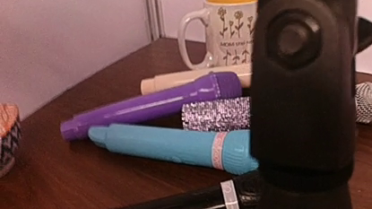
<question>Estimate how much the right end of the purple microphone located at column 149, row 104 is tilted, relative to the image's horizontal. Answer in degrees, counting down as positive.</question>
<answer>-15</answer>
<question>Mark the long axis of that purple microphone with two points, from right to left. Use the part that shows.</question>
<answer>column 240, row 82 and column 60, row 130</answer>
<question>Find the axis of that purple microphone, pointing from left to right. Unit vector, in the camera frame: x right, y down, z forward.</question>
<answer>[0.97, -0.24, -0.02]</answer>
